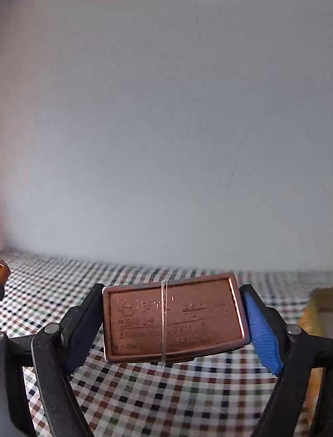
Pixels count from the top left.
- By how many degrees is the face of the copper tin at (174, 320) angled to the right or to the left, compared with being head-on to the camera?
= to the left by 1°
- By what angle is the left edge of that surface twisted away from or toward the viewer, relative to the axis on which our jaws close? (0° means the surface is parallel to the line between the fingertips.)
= away from the viewer by 2°
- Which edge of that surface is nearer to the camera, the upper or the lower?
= the lower edge
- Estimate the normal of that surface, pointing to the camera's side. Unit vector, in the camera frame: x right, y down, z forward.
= [-0.05, -0.70, -0.72]
